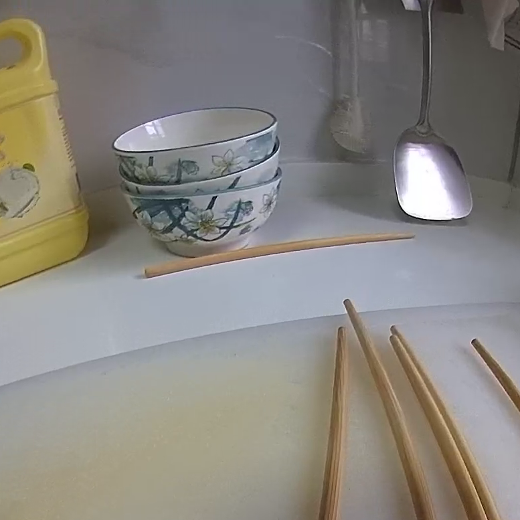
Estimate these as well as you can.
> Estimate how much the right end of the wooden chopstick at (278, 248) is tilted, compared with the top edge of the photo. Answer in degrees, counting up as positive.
8
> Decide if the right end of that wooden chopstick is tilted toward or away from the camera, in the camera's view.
away
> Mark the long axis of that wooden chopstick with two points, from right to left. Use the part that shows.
(414, 236) and (144, 274)
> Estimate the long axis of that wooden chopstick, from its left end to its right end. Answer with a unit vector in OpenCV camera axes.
[0.93, -0.17, 0.33]
